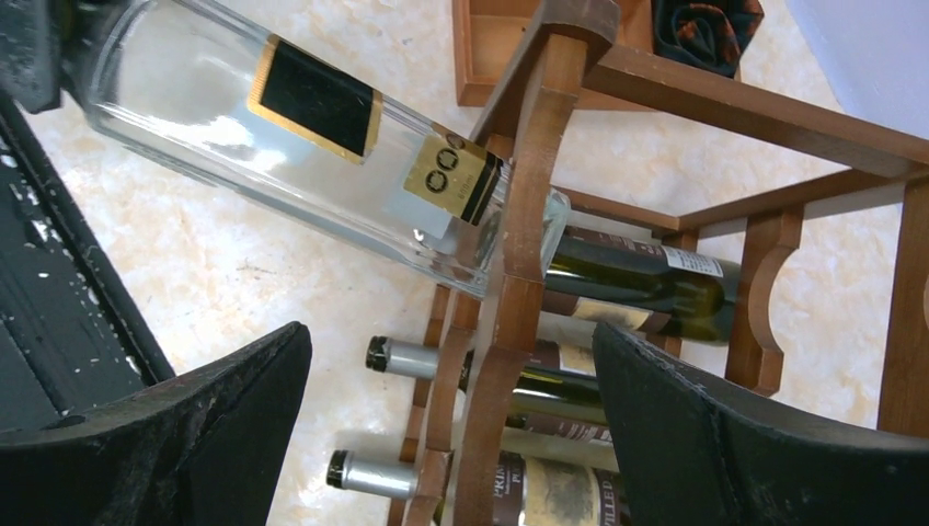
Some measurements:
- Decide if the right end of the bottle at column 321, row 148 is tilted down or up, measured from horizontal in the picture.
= Down.
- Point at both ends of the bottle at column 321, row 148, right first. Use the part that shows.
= column 509, row 239 and column 58, row 21
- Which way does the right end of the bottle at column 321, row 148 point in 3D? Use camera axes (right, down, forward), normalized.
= [0.87, 0.40, 0.28]
